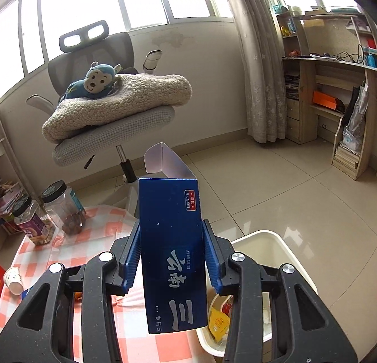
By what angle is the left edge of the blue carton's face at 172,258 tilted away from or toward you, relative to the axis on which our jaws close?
8 deg toward me.
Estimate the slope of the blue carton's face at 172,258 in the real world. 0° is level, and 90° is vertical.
42 deg.
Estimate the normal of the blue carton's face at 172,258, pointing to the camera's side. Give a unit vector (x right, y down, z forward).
[0.22, -0.33, -0.92]
